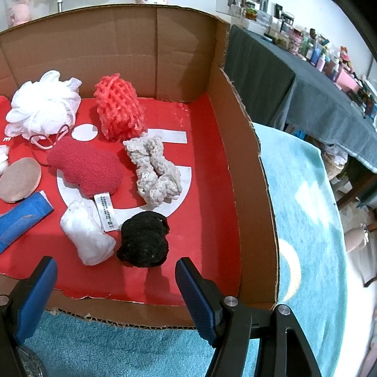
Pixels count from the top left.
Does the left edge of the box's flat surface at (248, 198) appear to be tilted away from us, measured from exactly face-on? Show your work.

Normal (right, down, forward): (-0.97, -0.10, -0.21)
Result: Yes

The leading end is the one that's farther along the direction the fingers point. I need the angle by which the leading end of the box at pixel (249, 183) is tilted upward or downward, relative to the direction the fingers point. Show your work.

Ends: upper (205, 65); lower (258, 309)
Axis, lower to upper (right, down, forward): (-0.02, -0.84, 0.54)
Fingers: (-0.35, -0.16, 0.92)
Result: 49° up

